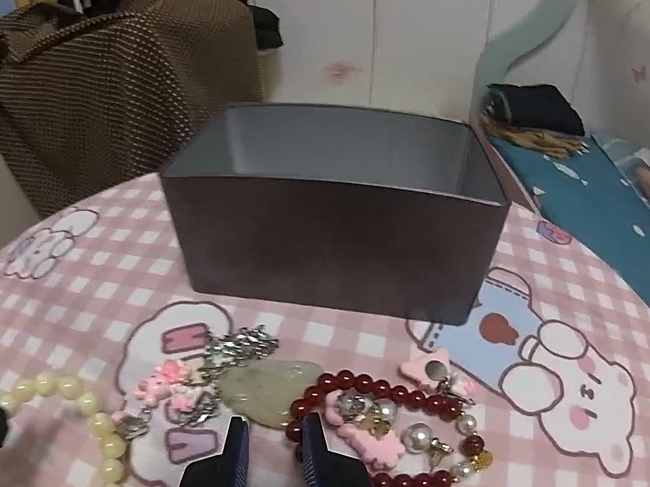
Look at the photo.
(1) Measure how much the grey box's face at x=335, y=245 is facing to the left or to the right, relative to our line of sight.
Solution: 8° left
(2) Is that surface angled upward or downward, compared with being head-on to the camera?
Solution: down
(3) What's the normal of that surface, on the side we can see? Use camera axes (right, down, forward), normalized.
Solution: (-0.14, 0.61, -0.78)
